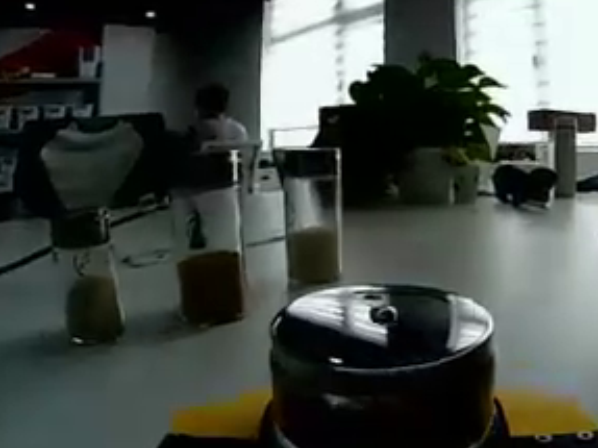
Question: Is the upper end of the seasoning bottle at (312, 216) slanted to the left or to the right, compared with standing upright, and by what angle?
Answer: Left by 1°.

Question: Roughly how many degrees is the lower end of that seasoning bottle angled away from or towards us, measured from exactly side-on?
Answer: Away by 10°.

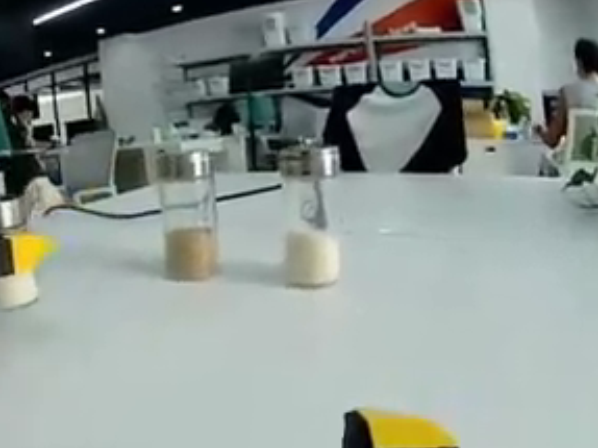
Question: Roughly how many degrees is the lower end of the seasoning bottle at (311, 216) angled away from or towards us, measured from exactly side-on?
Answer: Away by 13°.

